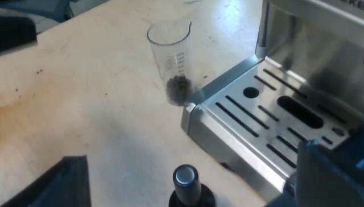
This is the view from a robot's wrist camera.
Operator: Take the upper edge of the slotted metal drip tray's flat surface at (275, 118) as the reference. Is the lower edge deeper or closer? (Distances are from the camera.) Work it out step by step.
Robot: Normal (right, down, forward): (-0.12, -0.66, -0.74)
Result: closer
